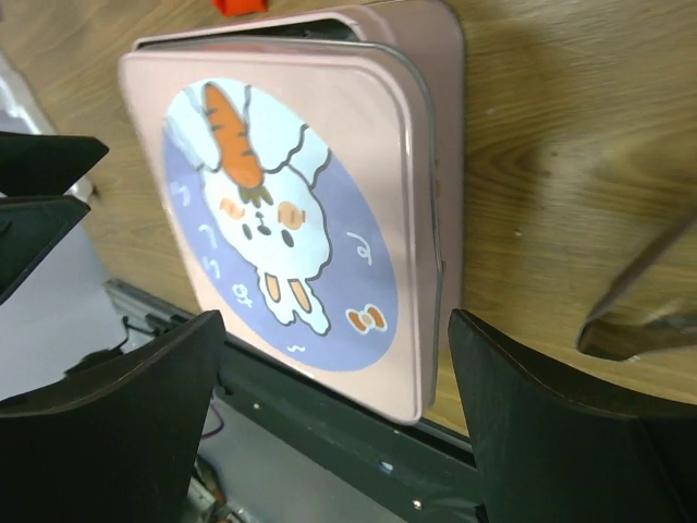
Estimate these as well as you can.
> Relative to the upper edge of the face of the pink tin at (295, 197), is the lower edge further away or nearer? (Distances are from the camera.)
Further away.
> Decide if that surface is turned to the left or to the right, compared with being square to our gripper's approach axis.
To the left.
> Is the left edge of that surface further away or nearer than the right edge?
Further away.
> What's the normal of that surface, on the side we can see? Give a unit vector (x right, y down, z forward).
x=-0.62, y=0.50, z=-0.61
